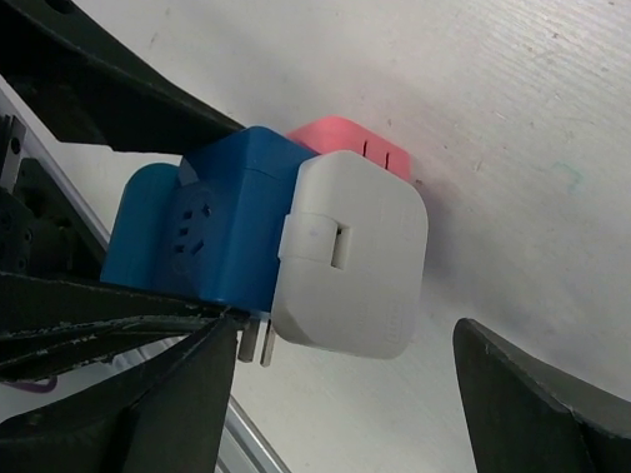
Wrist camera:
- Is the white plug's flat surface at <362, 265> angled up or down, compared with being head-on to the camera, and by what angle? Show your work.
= Normal (right, down, forward): (0.59, -0.07, -0.81)
Result: 2 degrees up
